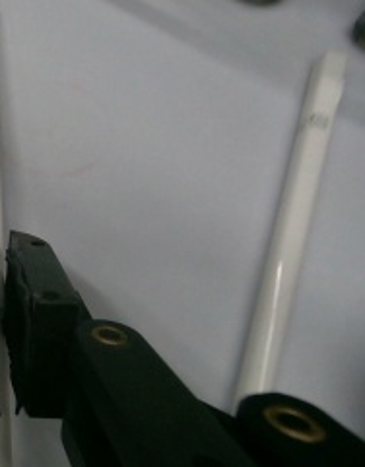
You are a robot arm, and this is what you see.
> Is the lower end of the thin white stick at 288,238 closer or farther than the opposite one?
Closer
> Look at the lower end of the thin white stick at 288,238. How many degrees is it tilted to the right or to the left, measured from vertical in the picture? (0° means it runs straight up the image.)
13 degrees left
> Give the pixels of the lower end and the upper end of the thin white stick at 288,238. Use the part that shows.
249,407 and 332,53
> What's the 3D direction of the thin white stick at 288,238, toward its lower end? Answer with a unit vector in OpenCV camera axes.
x=-0.24, y=0.82, z=-0.51
